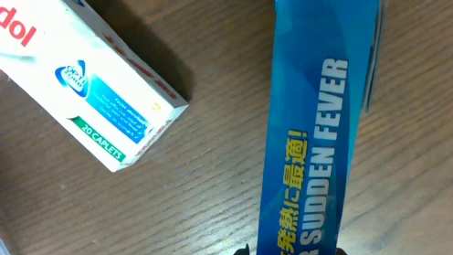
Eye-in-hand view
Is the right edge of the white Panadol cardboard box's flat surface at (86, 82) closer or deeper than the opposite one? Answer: Closer
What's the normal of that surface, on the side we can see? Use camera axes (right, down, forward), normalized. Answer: (-0.21, 0.18, -0.96)
